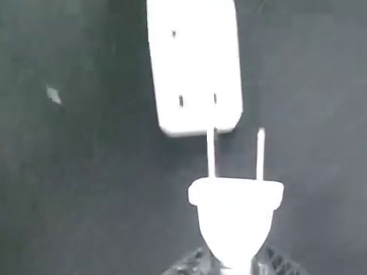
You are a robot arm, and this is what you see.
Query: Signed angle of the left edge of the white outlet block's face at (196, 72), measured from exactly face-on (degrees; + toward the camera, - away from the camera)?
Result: -2
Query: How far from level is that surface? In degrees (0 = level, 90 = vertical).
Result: 1 degree
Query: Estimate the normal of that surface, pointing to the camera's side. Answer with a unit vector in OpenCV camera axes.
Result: (-0.07, -0.02, -1.00)
